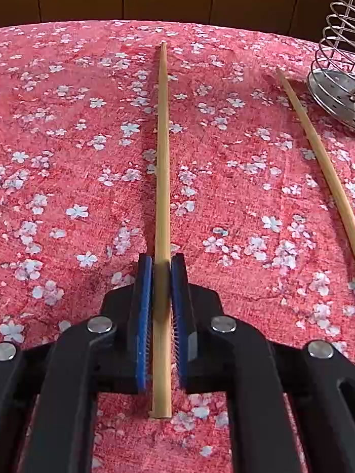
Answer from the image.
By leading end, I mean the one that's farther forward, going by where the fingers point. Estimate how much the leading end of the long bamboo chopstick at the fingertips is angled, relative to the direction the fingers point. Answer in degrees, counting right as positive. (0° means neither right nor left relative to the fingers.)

1

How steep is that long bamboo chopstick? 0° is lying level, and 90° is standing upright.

1 degree.

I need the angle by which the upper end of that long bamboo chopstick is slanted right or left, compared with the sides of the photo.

0 degrees.

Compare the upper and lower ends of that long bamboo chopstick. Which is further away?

Upper.

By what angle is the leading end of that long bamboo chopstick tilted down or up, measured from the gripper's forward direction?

Up by 35 degrees.

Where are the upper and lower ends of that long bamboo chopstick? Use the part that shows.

163,41 and 161,418

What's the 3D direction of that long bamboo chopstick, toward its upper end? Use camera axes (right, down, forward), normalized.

x=-0.02, y=-0.86, z=0.51

